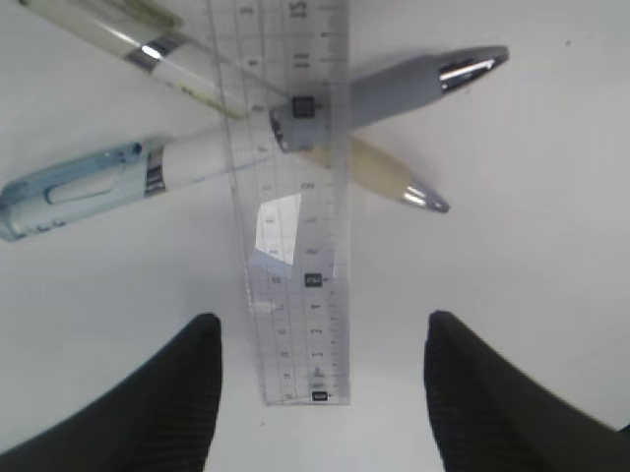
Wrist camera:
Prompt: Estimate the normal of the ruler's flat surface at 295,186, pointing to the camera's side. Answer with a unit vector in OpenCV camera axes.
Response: [-0.06, 0.57, -0.82]

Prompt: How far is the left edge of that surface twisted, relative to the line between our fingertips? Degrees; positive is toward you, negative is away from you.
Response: -3

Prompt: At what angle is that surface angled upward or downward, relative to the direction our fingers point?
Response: Down by 12°

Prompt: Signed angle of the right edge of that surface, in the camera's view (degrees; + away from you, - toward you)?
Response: -6

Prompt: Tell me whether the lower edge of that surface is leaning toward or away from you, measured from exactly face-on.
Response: Away

